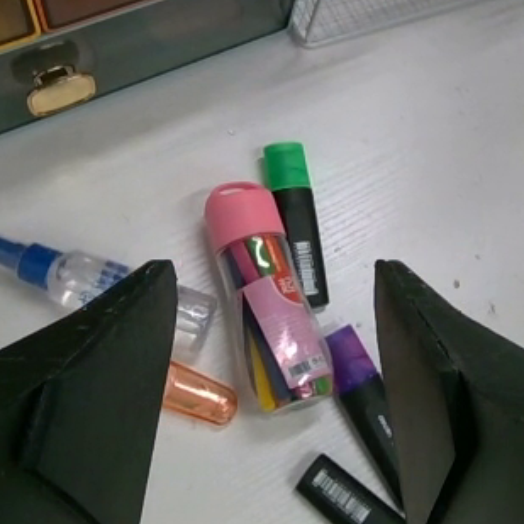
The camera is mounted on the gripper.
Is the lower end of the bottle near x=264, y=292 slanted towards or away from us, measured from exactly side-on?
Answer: Towards
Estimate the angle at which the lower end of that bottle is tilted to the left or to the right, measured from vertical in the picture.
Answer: Right by 17°
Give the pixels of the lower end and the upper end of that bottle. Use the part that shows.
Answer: x=299, y=406 and x=232, y=182
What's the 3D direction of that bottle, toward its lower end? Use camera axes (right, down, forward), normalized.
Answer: [0.27, 0.90, -0.34]
